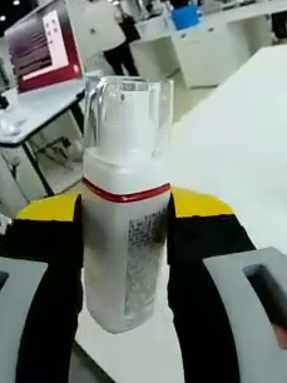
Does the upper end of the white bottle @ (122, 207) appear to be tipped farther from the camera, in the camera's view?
No.
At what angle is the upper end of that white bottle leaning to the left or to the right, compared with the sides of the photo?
To the right by 3 deg.
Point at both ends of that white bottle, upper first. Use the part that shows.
(128, 77) and (116, 332)
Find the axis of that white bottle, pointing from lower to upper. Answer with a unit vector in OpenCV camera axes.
[0.06, -0.89, -0.45]
